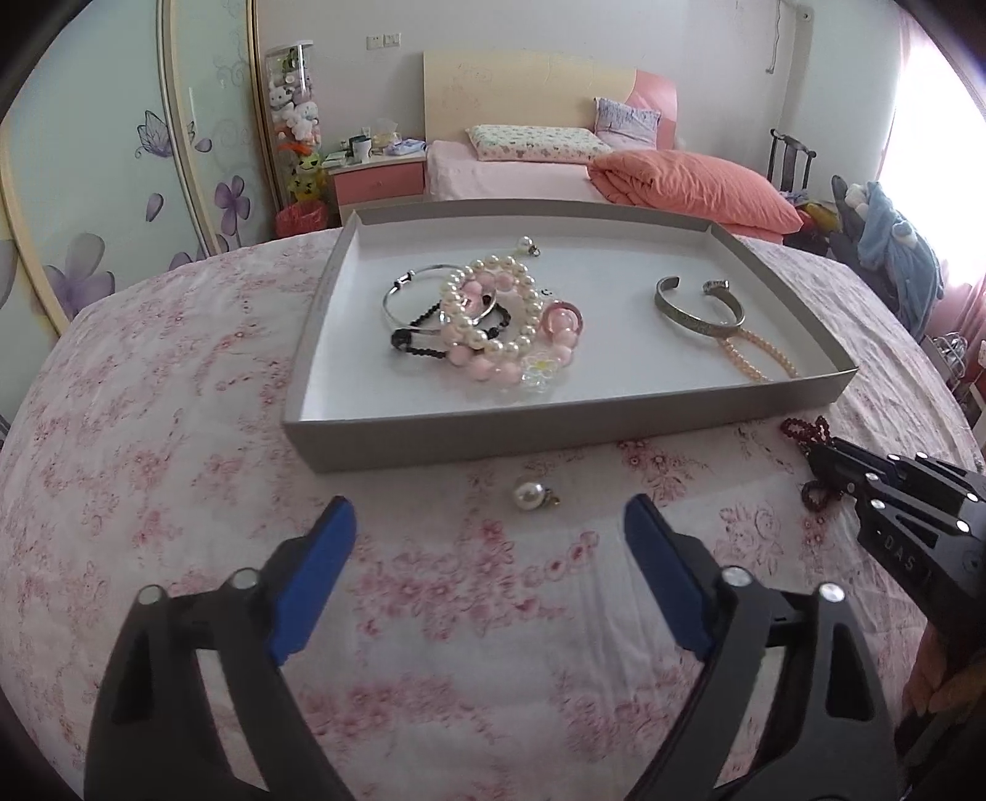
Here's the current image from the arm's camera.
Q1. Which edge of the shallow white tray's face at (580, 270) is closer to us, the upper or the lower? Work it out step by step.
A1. Normal (right, down, forward): [0.04, -0.63, -0.77]
Result: lower

